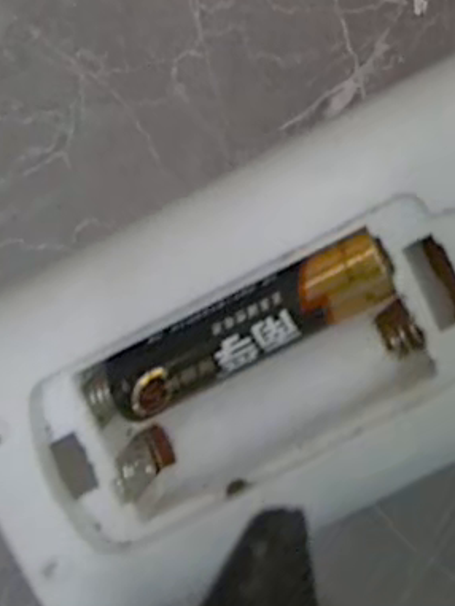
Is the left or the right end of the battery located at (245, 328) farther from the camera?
left
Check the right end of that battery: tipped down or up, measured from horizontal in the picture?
up
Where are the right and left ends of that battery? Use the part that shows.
(388, 256) and (88, 407)
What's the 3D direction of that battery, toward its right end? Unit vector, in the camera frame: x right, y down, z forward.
x=0.83, y=-0.37, z=-0.43
